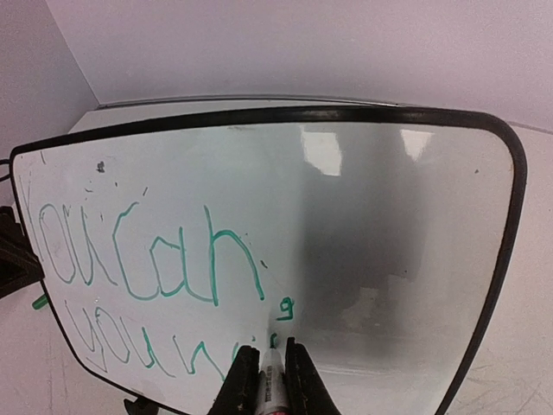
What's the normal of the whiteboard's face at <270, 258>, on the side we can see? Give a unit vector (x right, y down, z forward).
x=-0.27, y=0.31, z=-0.91
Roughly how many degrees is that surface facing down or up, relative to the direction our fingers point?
Up by 7°
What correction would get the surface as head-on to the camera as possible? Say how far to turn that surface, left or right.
Turn it right by 19°
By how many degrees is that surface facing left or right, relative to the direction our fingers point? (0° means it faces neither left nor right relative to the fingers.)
Left by 17°
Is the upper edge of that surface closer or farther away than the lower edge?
Closer
